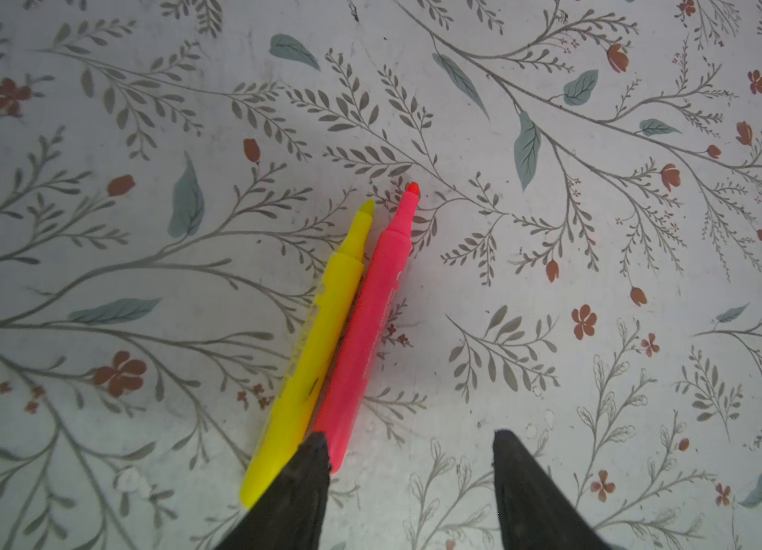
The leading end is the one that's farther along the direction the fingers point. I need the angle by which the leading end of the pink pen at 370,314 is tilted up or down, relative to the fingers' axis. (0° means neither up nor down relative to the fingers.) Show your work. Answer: Ends: upper 414,182; lower 319,468
Axis, lower to upper (right, down, forward): x=0.33, y=-0.94, z=0.12
Fingers: x=0.08, y=-0.46, z=0.89
Result: Up by 53 degrees.
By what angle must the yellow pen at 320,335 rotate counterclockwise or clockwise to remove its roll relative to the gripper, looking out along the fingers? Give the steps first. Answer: Ends: upper 370,199; lower 255,510
Axis, lower to upper (right, down, forward): x=0.34, y=-0.93, z=0.16
Fingers: x=0.08, y=-0.46, z=0.89
Result: Turn it counterclockwise by 23 degrees.
